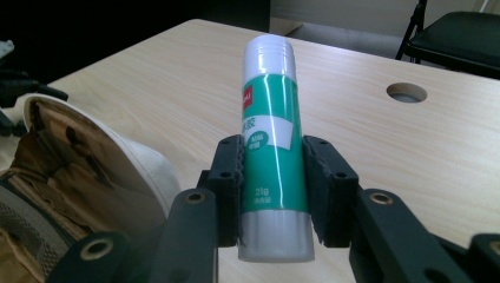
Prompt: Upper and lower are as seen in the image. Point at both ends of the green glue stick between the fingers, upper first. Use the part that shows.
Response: <264, 34> and <280, 262>

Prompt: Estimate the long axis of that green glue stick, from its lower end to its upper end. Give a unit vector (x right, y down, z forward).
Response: [-0.02, -0.88, 0.47]

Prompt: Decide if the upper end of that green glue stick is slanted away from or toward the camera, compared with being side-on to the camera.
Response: Away from the camera.

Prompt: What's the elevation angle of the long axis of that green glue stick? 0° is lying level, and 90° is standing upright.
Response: 18 degrees.

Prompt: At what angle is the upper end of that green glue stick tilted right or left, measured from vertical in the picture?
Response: Left by 4 degrees.

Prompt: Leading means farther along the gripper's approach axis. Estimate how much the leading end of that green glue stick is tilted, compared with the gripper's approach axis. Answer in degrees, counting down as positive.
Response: -44

